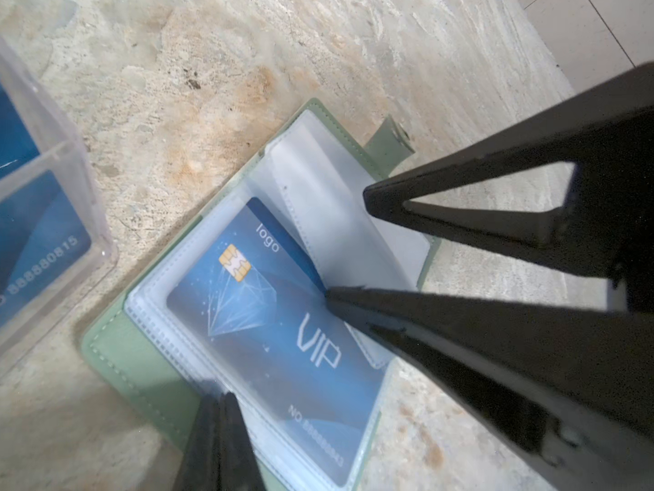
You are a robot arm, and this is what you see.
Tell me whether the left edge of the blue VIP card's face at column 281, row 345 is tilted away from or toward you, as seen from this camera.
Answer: Toward.
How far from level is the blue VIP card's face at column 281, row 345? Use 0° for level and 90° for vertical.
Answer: 1 degree.
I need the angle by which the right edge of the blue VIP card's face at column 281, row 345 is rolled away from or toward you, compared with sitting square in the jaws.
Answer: Away by 24 degrees.
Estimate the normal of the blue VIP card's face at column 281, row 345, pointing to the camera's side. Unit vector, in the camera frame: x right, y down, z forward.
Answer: (0.68, -0.27, -0.68)
